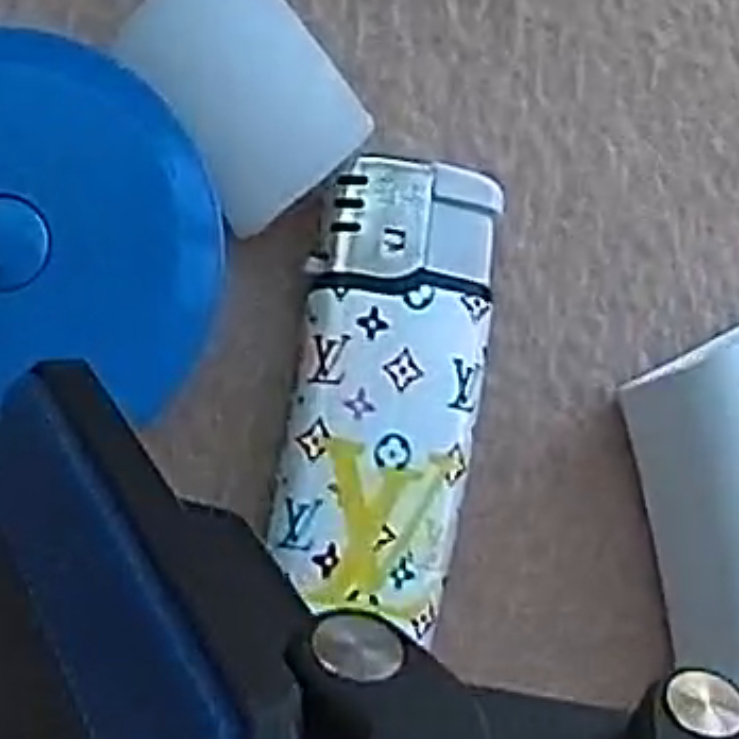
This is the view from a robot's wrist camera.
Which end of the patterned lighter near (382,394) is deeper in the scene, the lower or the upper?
Upper.
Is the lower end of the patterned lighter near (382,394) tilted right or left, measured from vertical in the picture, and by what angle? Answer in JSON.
{"direction": "left", "degrees": 5}
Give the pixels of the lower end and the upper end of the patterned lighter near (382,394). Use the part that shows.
(353,632) and (393,154)
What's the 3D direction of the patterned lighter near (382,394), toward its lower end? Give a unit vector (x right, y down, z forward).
(-0.05, 0.98, -0.19)
